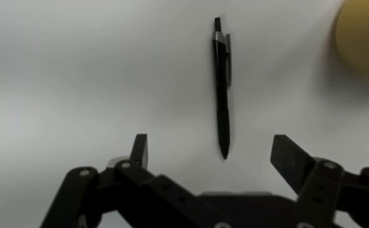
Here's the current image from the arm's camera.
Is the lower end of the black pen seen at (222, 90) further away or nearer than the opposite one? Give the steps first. Ends: lower (224, 159); upper (220, 17)
Axis, upper to lower (right, down, forward): (0.10, 0.89, 0.45)
Result: further away
